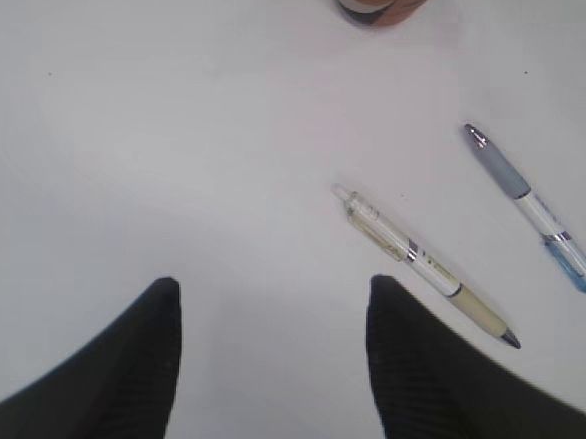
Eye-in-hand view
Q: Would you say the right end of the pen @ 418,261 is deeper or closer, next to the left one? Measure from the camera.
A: deeper
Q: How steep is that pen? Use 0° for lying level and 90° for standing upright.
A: 0°
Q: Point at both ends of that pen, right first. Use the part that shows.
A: 520,347 and 332,188
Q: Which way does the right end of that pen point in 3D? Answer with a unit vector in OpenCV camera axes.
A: x=0.76, y=0.63, z=0.17
